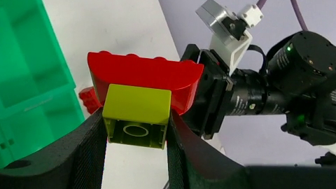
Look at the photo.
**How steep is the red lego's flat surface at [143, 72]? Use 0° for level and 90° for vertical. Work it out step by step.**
Normal (right, down, forward): [0.07, -0.46, -0.89]
Up: [0.85, -0.16, -0.51]
Result: 55 deg

